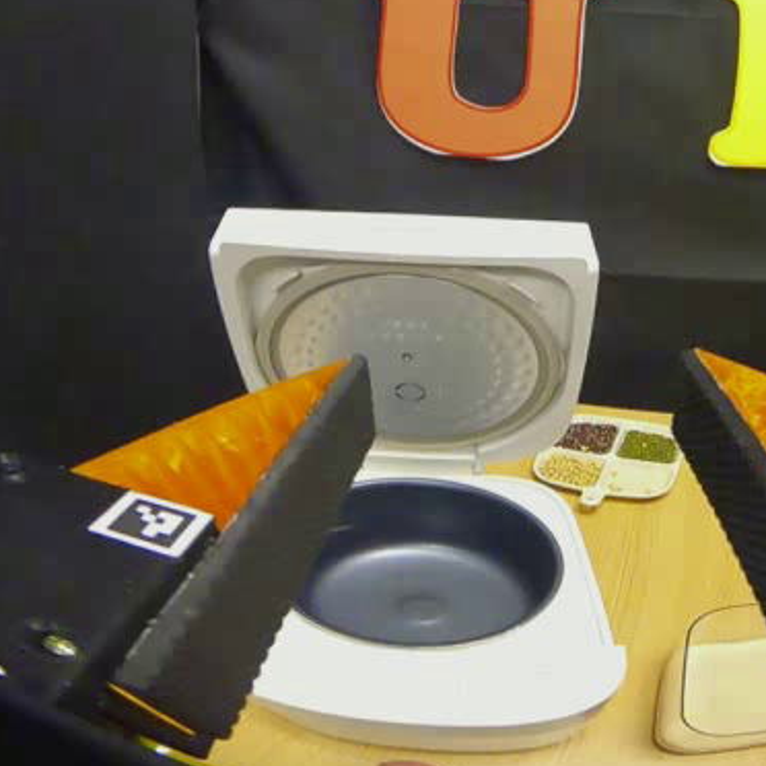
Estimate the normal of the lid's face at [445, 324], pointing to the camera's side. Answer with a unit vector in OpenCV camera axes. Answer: (-0.12, 0.73, -0.67)
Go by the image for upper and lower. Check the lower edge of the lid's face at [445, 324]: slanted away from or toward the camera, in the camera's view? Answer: Away.
